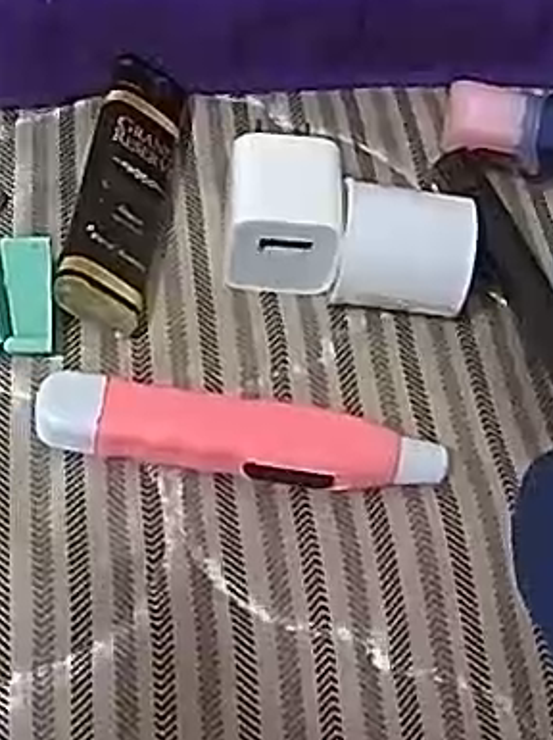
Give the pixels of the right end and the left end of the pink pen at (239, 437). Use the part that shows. (447, 464) and (31, 403)
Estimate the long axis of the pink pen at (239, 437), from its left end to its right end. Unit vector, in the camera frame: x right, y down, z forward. (0.99, 0.15, 0.07)
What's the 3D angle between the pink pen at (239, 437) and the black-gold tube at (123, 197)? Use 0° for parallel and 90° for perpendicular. 89 degrees
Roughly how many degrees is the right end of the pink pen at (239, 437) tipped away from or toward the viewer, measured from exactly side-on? 3 degrees away from the viewer
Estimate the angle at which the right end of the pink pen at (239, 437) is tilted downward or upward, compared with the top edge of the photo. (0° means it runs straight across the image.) 8 degrees downward
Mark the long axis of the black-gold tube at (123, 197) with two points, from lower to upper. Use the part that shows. (90, 330) and (155, 63)
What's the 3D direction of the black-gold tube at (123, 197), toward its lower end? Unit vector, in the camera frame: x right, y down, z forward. (-0.11, 0.84, -0.54)
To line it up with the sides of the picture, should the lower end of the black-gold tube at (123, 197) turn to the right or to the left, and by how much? turn it 14 degrees to the right
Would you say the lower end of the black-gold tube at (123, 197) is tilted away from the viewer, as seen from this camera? no
